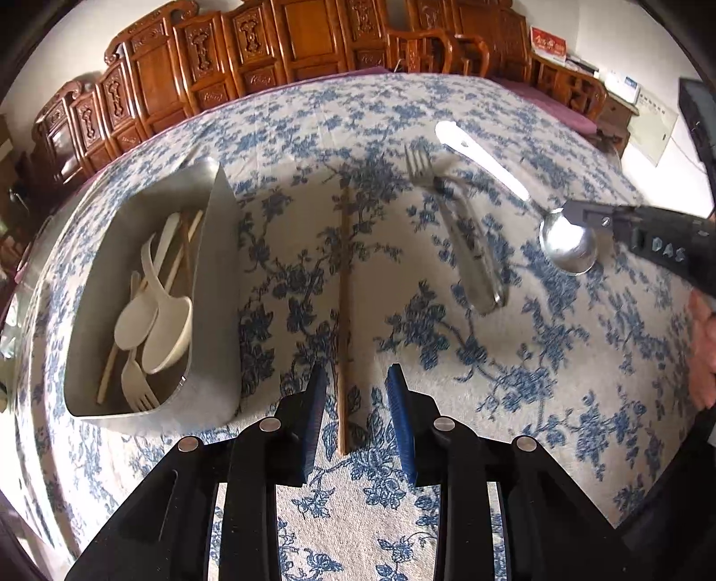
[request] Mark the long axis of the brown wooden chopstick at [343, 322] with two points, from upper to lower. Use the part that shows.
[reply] [346, 188] and [342, 455]
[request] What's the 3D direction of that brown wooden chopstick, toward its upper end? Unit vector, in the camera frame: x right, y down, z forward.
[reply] (-0.01, -0.84, 0.55)
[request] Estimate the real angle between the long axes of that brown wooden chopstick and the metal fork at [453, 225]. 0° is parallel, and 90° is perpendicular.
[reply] 8 degrees
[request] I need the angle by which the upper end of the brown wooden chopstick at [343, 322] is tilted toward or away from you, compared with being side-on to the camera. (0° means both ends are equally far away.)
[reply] 35 degrees away
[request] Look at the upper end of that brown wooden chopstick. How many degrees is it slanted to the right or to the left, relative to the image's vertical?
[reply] 1 degree right
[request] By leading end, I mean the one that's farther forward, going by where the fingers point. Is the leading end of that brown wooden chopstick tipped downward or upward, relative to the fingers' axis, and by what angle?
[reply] 44 degrees up
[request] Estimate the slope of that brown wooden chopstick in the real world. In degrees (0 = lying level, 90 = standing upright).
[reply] 0 degrees
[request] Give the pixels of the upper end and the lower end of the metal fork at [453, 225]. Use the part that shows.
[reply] [406, 145] and [493, 311]
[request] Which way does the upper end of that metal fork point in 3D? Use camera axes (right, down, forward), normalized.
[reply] (-0.15, -0.82, 0.55)
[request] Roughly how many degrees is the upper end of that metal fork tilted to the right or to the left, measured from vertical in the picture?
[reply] 28 degrees left
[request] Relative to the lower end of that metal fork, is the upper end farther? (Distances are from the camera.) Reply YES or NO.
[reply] YES
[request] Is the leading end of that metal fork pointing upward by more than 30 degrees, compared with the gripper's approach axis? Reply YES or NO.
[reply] YES
